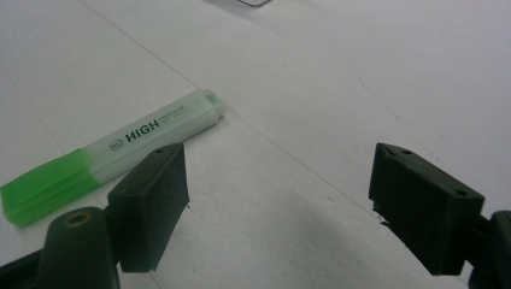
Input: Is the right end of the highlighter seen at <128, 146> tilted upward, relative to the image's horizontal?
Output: Yes.
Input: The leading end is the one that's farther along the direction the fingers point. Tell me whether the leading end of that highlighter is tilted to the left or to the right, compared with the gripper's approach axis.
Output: Right.
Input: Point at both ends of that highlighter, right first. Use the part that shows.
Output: <220, 98> and <0, 211>
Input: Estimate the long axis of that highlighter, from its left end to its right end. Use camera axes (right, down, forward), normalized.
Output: x=0.80, y=-0.49, z=0.35
